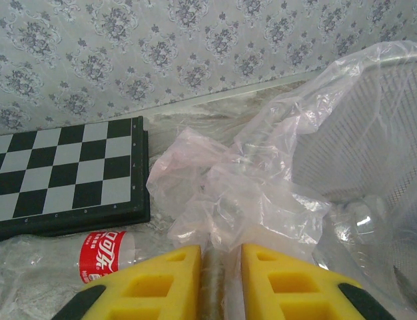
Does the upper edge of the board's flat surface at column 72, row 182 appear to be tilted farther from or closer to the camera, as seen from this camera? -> Farther
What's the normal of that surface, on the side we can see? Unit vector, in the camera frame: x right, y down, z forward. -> x=-0.04, y=-0.56, z=-0.82
